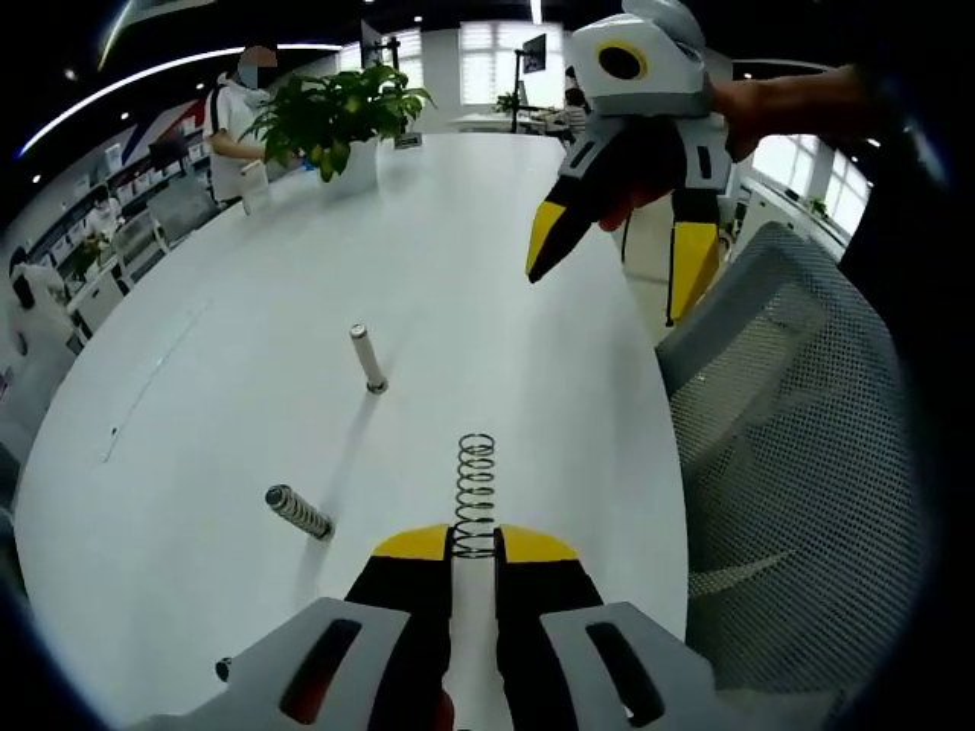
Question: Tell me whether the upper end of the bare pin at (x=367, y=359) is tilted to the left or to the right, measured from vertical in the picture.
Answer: Left

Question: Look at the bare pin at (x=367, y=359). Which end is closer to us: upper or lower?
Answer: Upper

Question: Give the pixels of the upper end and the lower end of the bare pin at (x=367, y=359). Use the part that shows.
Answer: (x=355, y=324) and (x=381, y=393)

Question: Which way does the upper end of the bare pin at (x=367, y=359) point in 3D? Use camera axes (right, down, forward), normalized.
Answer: (0.02, -0.67, -0.75)

